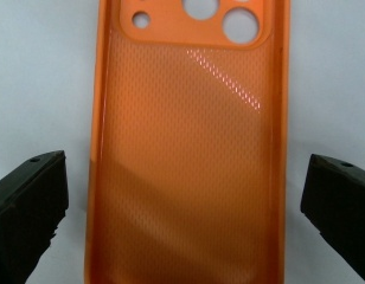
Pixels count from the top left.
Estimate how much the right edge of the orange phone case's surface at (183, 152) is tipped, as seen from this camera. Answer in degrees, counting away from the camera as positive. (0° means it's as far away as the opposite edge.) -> 6
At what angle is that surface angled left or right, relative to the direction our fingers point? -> 0°
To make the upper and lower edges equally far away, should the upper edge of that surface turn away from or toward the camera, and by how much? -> Turn it 1° toward the camera
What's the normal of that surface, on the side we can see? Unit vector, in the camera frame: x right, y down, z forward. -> [0.10, -0.05, -0.99]
